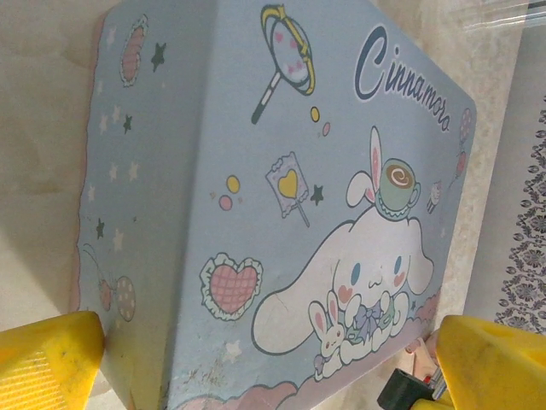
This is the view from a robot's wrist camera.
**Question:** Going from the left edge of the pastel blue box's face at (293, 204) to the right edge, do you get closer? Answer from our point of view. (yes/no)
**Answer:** no

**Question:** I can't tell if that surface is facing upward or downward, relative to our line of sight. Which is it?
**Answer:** downward

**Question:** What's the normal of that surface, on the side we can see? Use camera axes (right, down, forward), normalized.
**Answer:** (0.70, 0.18, -0.69)

